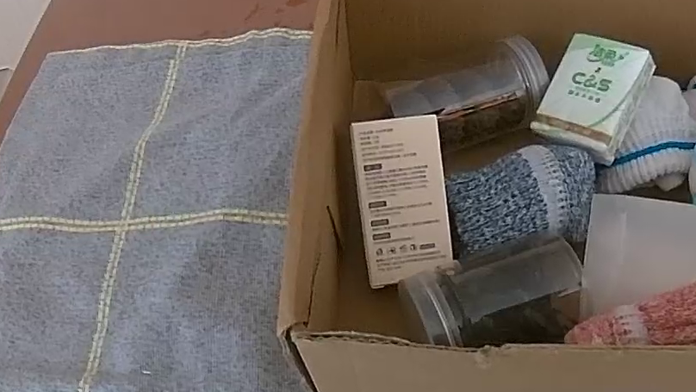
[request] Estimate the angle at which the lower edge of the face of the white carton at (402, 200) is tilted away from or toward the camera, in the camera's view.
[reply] away by 4 degrees
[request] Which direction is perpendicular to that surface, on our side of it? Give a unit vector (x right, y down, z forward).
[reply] x=-0.01, y=0.07, z=-1.00
